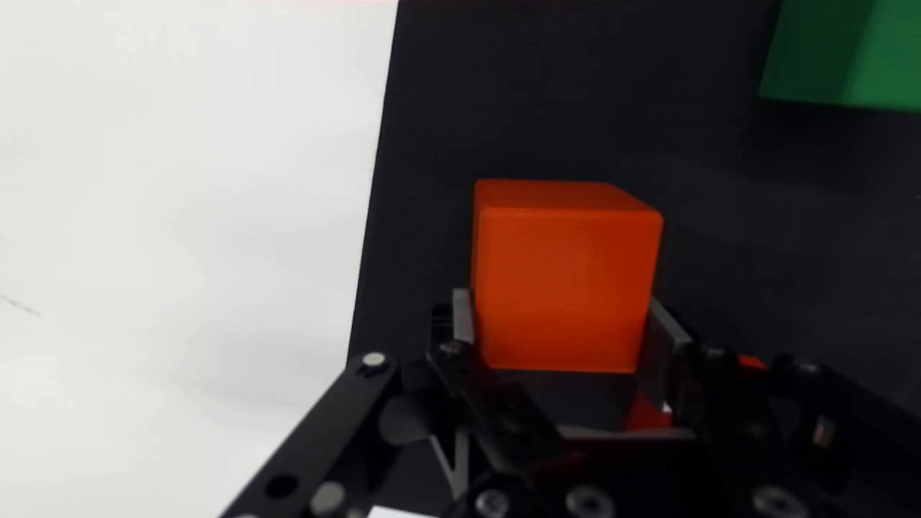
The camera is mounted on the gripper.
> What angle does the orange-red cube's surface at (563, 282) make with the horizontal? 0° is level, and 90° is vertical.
3 deg
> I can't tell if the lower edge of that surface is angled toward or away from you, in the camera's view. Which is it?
away
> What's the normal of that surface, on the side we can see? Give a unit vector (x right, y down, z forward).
(-0.02, 0.34, -0.94)
